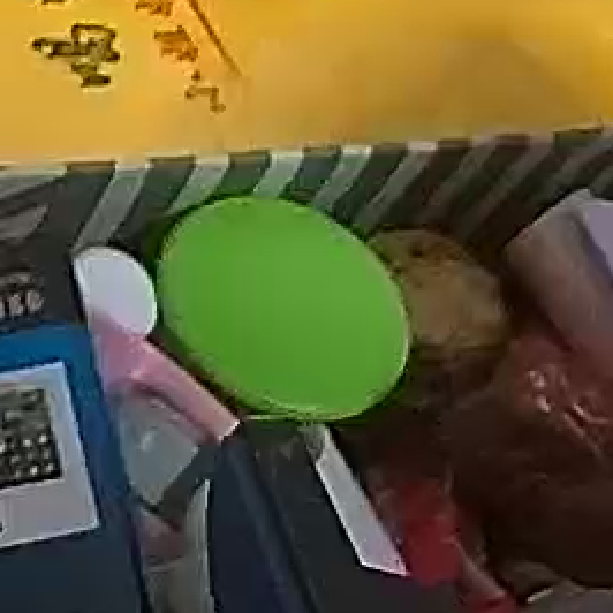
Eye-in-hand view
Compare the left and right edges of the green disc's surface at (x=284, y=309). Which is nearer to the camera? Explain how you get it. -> Normal (right, down, forward): (0.41, -0.54, -0.73)
Result: the left edge
